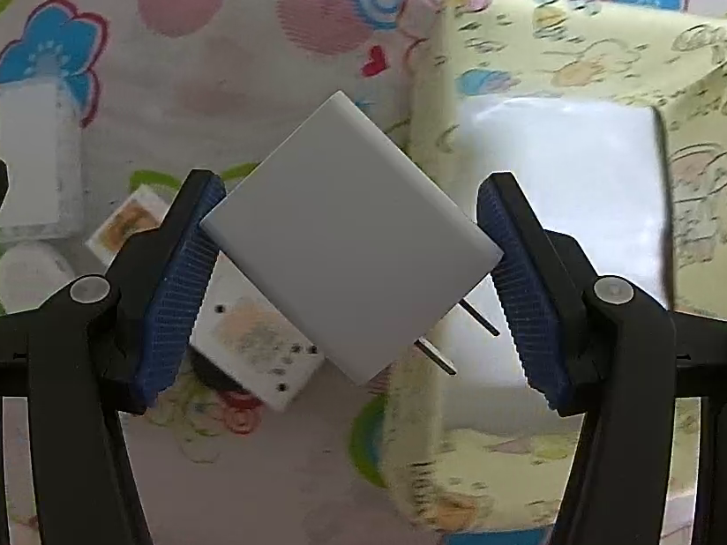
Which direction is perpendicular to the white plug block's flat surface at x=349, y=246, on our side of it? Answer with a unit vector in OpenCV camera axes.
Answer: [-0.05, 0.17, -0.98]
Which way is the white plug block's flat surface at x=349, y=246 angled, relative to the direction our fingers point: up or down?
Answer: Up.
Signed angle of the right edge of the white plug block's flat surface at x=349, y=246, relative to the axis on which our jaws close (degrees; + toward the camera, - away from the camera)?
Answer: 4
